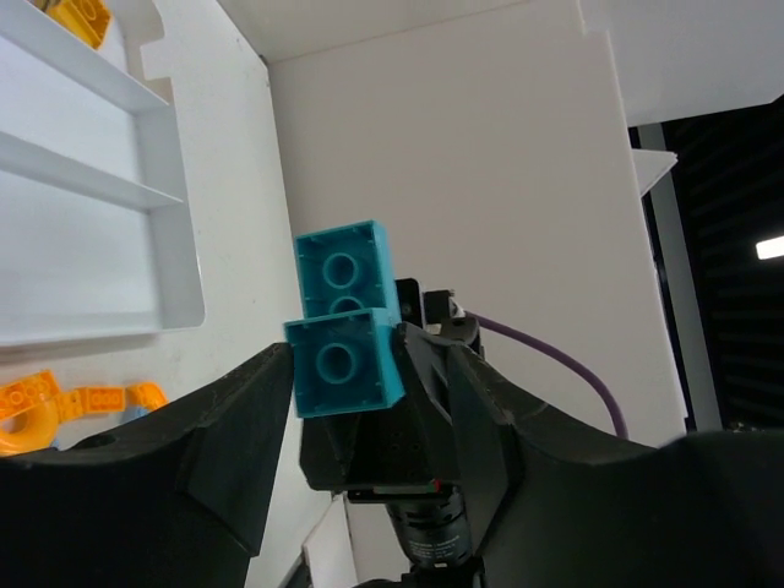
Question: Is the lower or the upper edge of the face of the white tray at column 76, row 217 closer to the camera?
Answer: The lower edge

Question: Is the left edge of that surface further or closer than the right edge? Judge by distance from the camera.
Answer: Closer

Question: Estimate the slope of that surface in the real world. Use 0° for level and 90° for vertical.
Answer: 1 deg

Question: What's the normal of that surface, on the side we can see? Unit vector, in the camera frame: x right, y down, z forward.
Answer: x=0.98, y=-0.16, z=-0.13

